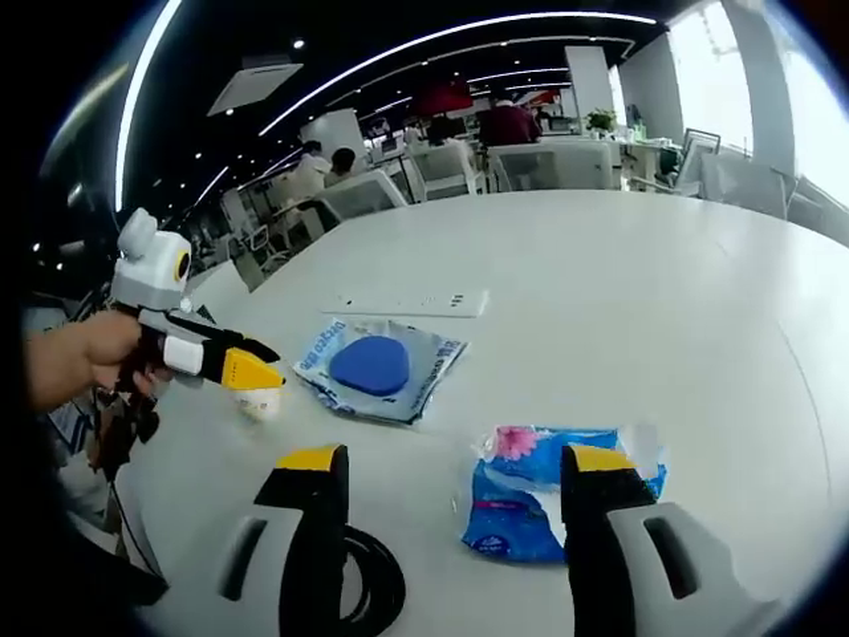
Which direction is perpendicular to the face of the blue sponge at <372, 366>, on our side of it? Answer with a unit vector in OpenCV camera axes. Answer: (-0.28, -0.73, -0.62)
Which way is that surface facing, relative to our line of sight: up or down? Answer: up
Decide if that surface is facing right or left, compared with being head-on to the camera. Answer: left
